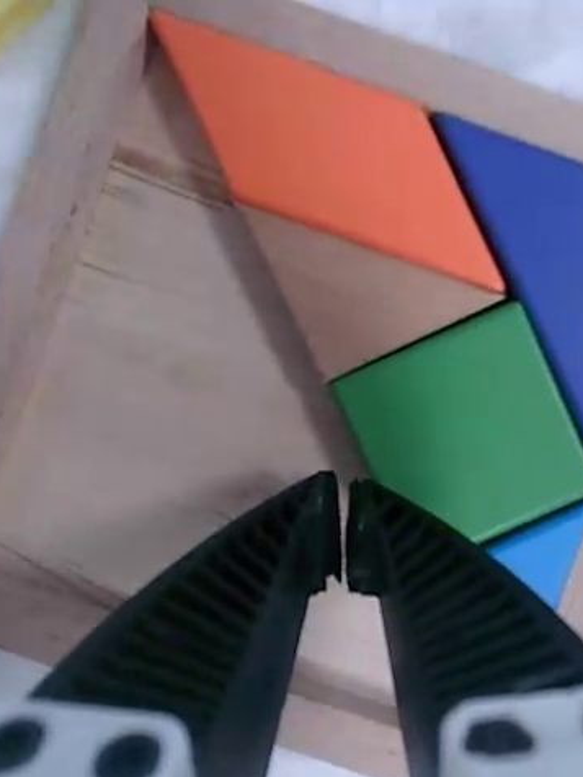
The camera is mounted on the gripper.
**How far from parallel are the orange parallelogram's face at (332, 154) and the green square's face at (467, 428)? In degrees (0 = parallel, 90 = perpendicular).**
1 deg

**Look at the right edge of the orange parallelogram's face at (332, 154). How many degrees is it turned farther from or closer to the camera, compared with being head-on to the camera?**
Closer to the camera by 3 deg

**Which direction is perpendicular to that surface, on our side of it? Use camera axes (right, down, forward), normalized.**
[-0.11, 0.05, -0.99]

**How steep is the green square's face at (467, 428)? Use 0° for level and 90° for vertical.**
3 deg

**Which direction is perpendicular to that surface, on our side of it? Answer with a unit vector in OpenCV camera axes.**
[-0.13, 0.05, -0.99]

